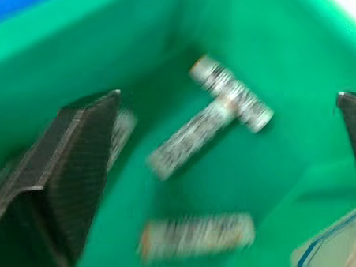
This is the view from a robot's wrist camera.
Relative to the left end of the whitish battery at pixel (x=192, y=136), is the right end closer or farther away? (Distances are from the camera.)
Farther away
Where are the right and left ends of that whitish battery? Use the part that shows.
(x=230, y=103) and (x=153, y=170)
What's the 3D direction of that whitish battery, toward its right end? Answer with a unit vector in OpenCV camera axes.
(0.76, -0.63, 0.16)
